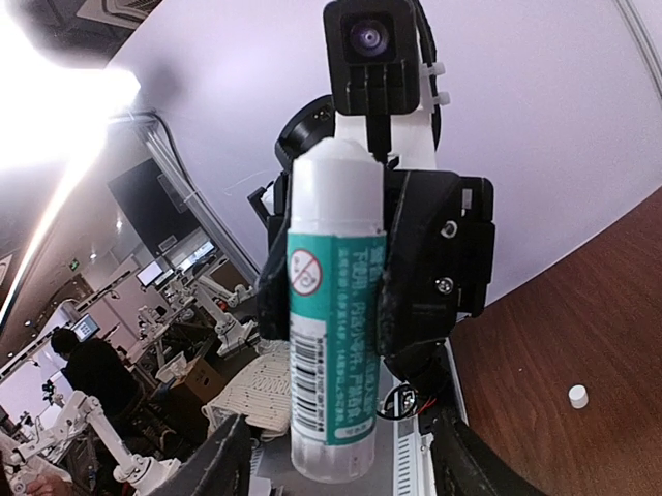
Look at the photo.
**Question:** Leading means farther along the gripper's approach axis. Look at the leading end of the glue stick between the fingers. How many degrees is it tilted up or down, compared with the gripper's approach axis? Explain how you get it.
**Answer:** Ends: upper <334, 138>; lower <334, 482>
Axis, lower to upper (right, down, forward): (0.00, -1.00, -0.08)
Fingers: (0.02, -0.41, 0.91)
Result: Up by 71 deg.

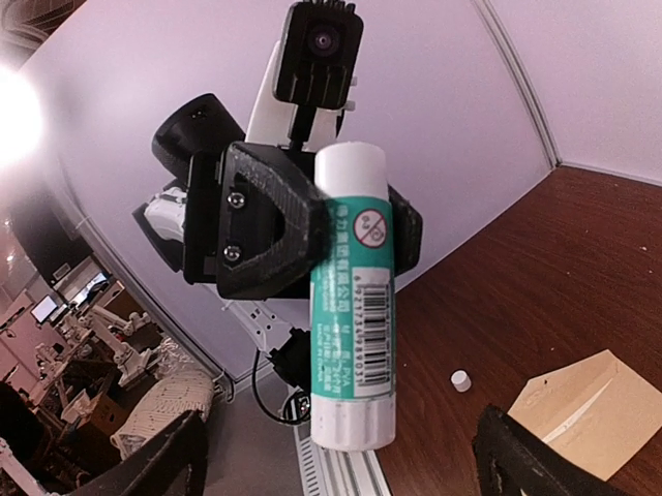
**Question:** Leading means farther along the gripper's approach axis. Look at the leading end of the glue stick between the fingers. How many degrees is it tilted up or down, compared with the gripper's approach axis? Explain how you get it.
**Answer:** Ends: upper <359, 143>; lower <348, 451>
Axis, lower to upper (right, down, forward): (0.04, -0.98, 0.19)
Fingers: (0.02, -0.41, 0.91)
Result: Up by 55 deg.

